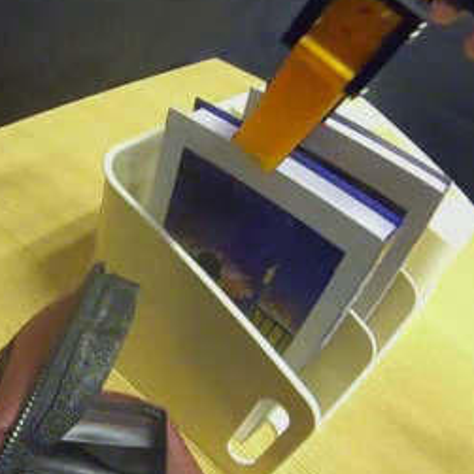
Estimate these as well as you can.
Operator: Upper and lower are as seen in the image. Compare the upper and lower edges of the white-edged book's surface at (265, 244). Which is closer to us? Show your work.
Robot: Normal (right, down, forward): (-0.60, 0.35, -0.72)
Result: Upper.
